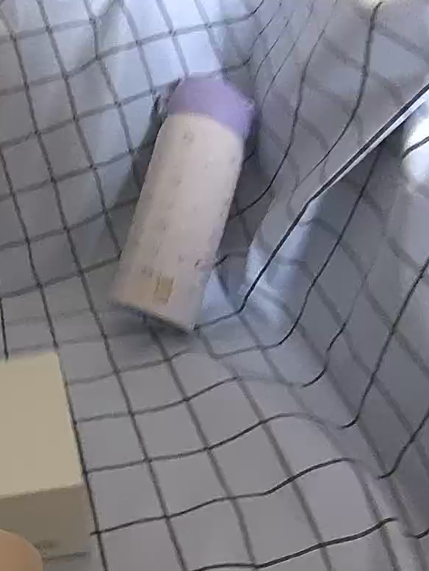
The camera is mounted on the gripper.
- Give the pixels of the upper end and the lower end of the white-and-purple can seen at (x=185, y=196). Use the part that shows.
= (x=211, y=73) and (x=152, y=320)
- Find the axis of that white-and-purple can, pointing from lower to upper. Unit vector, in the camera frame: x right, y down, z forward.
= (0.28, -0.93, 0.22)
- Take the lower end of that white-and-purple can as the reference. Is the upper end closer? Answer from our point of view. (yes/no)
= No
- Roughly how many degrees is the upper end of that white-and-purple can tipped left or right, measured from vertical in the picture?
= 14 degrees right
